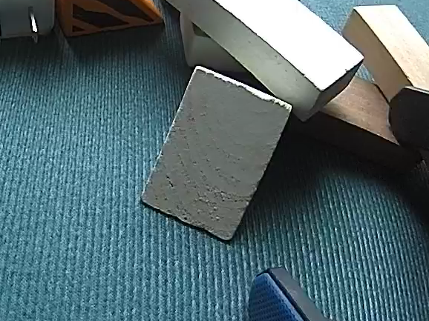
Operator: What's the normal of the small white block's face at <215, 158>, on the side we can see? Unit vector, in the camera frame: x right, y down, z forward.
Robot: (0.00, 0.12, -0.99)
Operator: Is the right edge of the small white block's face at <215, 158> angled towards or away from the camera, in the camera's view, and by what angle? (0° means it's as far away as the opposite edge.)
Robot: 0 degrees.
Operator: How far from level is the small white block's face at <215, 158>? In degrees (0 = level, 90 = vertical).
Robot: 45 degrees.
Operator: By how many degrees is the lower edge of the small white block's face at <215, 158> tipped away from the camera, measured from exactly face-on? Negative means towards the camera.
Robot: 6
